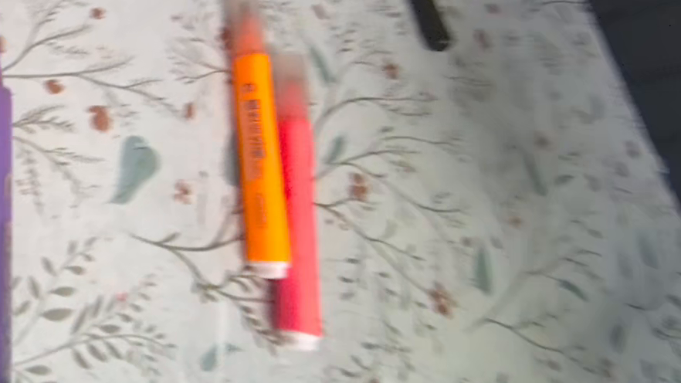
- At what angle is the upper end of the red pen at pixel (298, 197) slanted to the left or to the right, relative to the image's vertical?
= 3° left
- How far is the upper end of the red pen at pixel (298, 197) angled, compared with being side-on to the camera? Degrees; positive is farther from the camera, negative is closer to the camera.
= 18
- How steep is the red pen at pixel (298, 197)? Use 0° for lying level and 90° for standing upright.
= 1°
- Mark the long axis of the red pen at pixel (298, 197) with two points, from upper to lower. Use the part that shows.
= (290, 53) and (306, 351)
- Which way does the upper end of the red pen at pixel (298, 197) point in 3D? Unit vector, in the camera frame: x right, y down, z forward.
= (-0.04, -0.95, 0.31)
